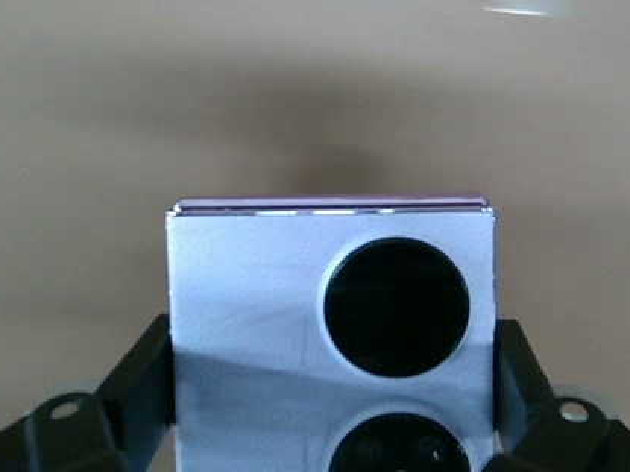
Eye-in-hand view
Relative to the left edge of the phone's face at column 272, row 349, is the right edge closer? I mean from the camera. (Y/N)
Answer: Y
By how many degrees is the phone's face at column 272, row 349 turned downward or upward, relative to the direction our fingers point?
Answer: 2 deg up.
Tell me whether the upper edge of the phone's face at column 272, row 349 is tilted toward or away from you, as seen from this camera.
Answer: Toward.
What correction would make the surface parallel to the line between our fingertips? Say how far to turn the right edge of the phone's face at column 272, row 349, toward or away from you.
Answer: Turn it 4 deg away from me.
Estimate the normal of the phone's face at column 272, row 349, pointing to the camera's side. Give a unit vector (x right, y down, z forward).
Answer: (-0.16, 0.25, -0.95)
